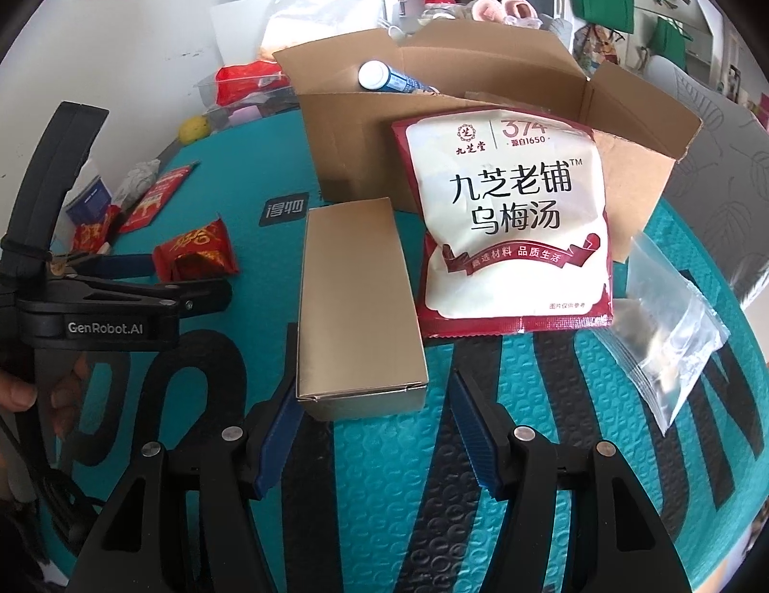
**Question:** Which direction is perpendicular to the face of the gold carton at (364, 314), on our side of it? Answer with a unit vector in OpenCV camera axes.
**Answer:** x=-0.08, y=-0.56, z=-0.83

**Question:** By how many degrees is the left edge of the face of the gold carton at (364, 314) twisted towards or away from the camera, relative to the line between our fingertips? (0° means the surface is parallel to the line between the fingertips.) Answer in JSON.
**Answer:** {"direction": "away", "degrees": 5}

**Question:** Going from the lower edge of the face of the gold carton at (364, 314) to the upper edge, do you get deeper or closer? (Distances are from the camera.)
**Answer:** deeper

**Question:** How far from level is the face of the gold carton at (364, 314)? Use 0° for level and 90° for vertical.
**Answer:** 2 degrees

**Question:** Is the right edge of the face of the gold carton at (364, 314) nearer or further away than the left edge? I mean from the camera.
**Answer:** nearer

